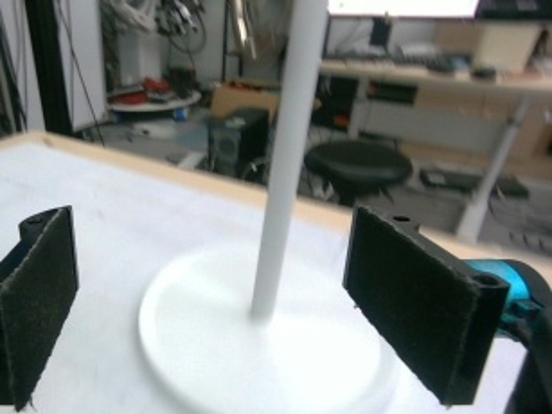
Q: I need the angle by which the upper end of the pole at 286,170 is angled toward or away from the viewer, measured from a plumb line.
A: toward by 1°
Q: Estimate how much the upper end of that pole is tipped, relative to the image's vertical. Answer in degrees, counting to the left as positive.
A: -10
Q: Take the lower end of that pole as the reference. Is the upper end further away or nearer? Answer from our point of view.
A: nearer
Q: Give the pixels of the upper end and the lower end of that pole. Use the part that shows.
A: 316,0 and 258,321
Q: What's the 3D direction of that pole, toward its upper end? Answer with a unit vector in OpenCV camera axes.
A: x=0.15, y=-0.87, z=-0.46
